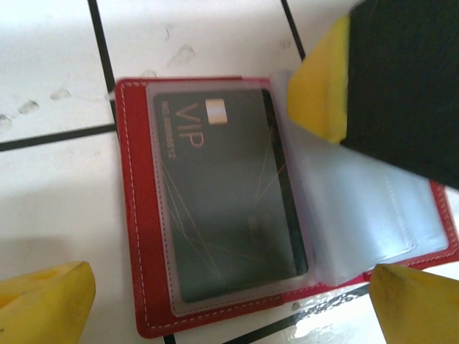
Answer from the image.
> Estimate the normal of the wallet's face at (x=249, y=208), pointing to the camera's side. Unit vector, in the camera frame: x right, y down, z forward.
[0.20, -0.21, -0.96]
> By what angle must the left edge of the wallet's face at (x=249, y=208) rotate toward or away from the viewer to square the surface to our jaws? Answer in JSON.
{"turn": "away", "degrees": 12}
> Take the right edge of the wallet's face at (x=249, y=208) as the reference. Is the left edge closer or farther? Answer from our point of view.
Closer
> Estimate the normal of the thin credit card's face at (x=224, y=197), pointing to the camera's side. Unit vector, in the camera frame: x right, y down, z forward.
[0.24, -0.22, -0.95]
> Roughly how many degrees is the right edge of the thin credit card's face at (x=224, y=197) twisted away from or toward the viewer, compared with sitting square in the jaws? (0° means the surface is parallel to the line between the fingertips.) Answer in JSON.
{"direction": "away", "degrees": 14}
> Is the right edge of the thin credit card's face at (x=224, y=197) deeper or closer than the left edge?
Deeper
